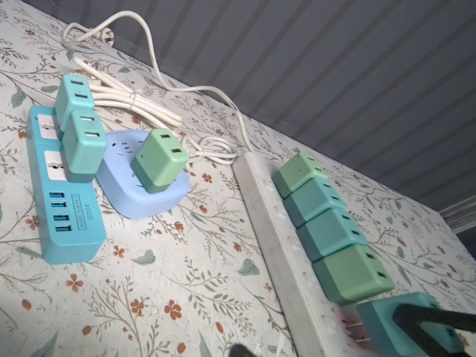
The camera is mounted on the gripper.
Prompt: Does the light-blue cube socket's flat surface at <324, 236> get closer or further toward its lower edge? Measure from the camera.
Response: closer

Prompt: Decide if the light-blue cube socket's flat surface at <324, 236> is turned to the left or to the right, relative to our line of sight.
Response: left

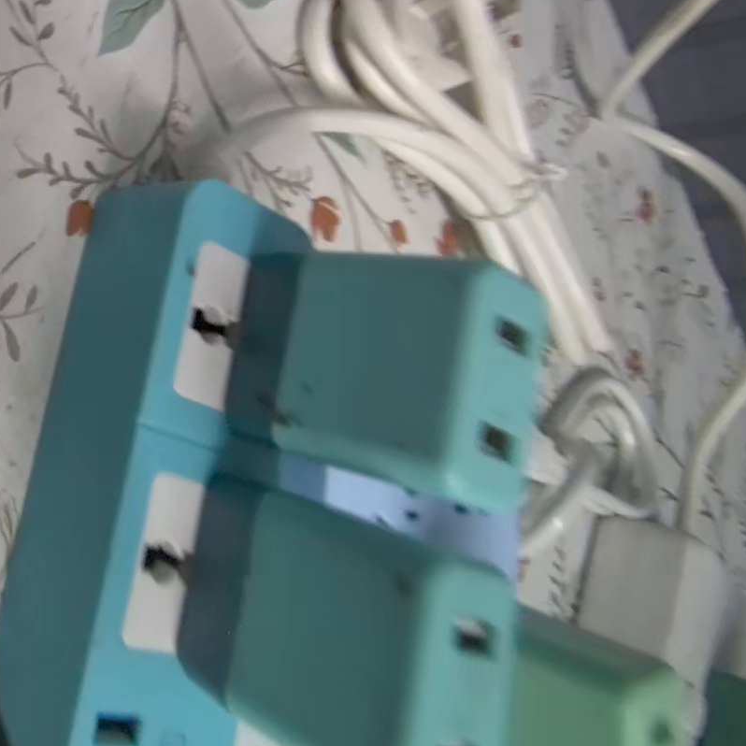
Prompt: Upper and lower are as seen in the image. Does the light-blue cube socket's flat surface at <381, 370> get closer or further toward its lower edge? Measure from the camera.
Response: closer

